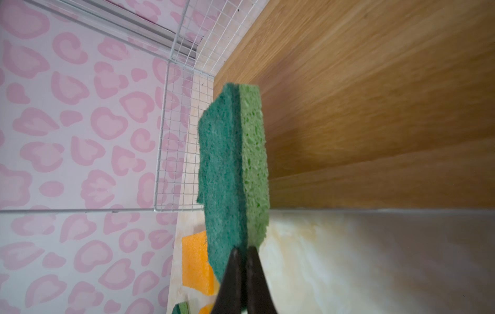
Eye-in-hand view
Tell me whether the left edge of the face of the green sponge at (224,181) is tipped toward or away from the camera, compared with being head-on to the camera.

away

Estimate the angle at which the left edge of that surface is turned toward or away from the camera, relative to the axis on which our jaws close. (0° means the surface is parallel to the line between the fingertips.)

away by 61 deg

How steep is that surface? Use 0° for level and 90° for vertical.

8 deg

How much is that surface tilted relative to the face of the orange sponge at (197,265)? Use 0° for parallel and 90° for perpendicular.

8 deg

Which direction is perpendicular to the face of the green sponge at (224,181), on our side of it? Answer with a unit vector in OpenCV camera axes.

(-0.86, 0.02, -0.51)

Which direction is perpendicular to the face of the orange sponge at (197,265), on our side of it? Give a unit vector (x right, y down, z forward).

(-0.80, -0.08, -0.60)

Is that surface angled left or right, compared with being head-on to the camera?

left

